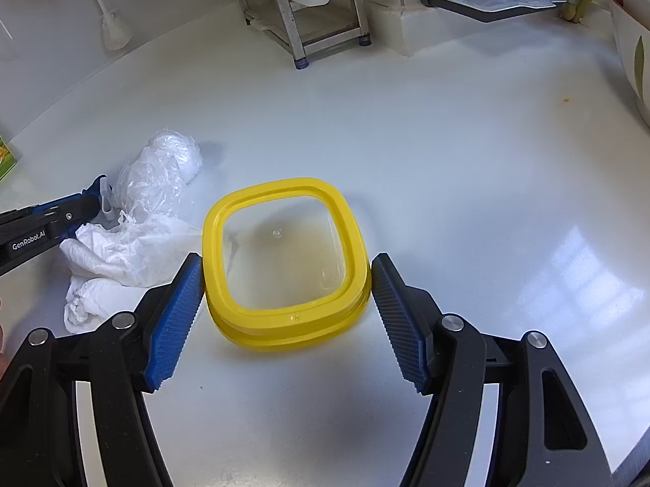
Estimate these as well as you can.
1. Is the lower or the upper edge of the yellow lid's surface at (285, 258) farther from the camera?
the upper edge
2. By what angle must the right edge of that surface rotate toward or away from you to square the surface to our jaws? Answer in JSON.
{"turn": "away", "degrees": 15}
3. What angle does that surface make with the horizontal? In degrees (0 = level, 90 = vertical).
1 deg
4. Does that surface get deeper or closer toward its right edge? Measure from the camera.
closer
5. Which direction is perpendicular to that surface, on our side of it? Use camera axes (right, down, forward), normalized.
(-0.16, -0.49, -0.85)
